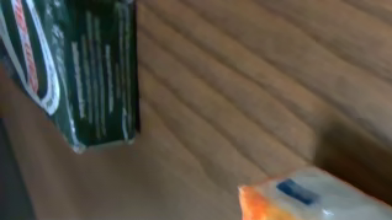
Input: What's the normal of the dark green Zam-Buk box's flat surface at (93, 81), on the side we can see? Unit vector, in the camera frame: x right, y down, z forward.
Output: x=0.43, y=0.48, z=-0.76
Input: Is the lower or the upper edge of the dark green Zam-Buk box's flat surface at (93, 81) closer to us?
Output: Upper.
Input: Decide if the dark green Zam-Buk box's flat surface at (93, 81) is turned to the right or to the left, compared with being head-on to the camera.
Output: Right.
